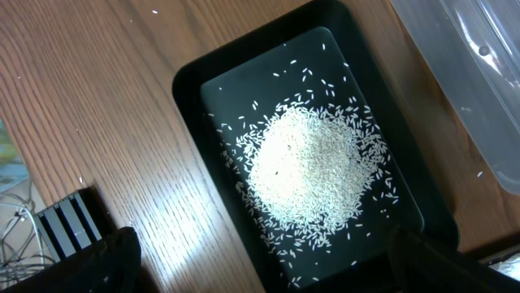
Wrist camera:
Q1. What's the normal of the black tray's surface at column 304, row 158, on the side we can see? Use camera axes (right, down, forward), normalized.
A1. x=-0.06, y=0.00, z=-1.00

